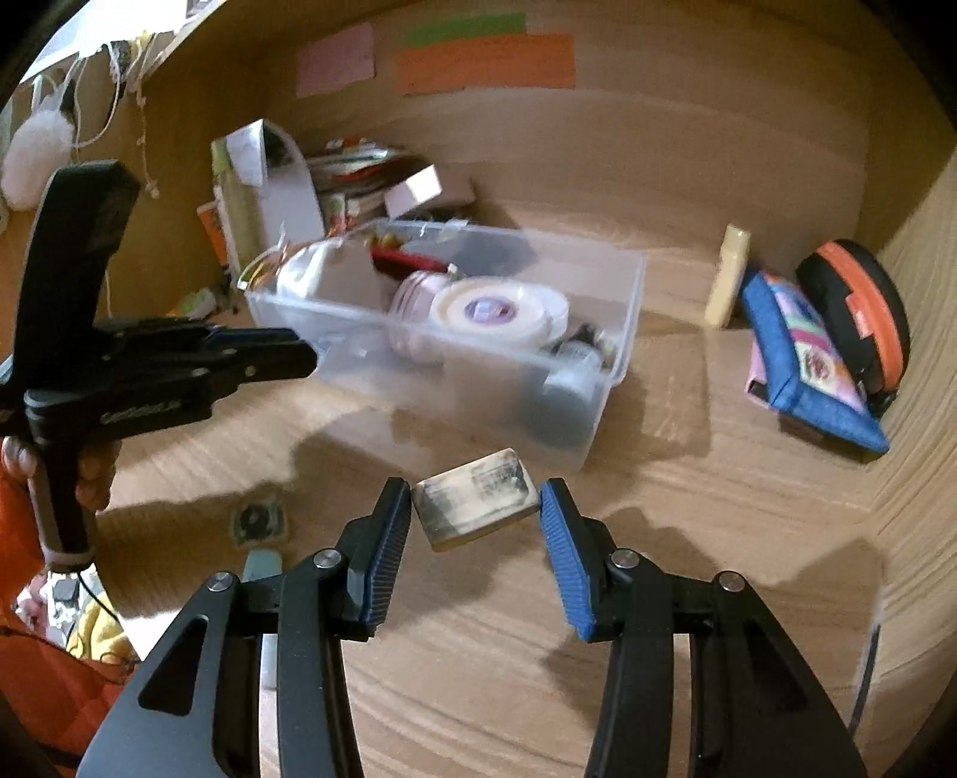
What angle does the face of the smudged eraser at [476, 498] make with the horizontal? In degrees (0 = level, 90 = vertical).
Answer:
10°.
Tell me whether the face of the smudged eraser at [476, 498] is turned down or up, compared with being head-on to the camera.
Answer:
Up.
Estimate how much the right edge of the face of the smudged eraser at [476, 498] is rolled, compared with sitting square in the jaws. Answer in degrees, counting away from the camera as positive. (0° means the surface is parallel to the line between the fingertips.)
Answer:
0
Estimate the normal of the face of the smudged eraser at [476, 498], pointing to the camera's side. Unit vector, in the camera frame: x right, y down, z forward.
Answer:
(0.02, -0.64, -0.77)
